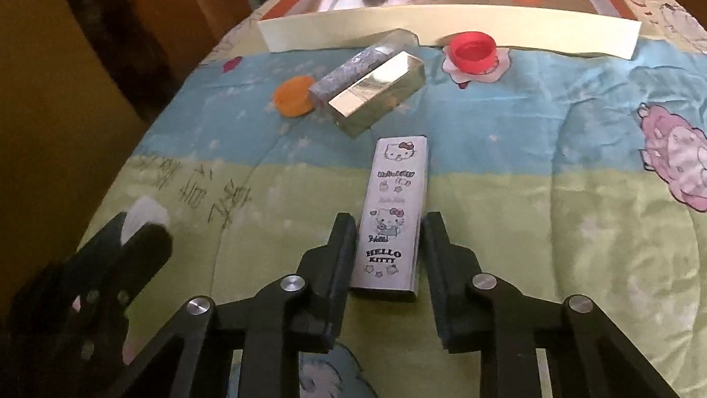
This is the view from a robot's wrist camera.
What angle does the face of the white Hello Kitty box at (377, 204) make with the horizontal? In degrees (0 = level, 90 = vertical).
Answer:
5°
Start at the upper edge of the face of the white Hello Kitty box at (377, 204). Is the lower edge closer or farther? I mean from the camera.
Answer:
Closer
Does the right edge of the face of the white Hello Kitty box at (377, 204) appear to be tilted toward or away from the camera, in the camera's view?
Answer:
Toward
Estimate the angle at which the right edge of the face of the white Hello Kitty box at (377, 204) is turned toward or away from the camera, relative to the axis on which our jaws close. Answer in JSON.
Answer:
{"direction": "toward", "degrees": 6}
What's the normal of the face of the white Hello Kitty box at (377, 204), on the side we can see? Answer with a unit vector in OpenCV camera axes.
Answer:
[-0.20, -0.56, -0.81]
